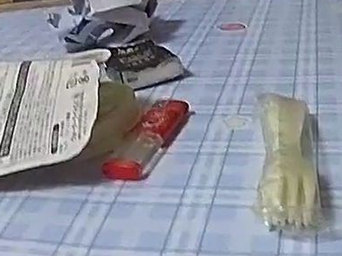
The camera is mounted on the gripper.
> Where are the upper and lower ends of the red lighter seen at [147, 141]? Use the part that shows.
[182, 98] and [113, 184]
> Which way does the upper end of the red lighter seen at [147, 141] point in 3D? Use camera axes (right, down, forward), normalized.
(0.39, -0.50, 0.77)
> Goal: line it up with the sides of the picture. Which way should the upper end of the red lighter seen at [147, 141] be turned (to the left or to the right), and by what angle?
turn it left by 39 degrees
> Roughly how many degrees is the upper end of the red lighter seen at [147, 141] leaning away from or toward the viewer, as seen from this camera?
away by 48 degrees
